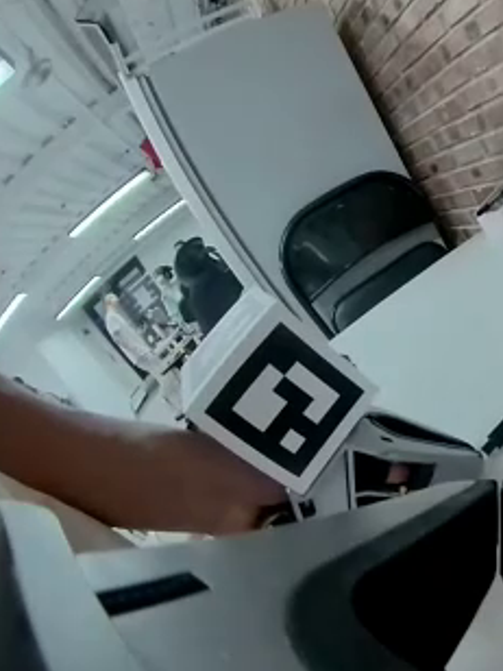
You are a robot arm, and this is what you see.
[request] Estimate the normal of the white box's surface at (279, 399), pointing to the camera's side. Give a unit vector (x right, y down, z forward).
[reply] x=-0.07, y=-0.02, z=-1.00
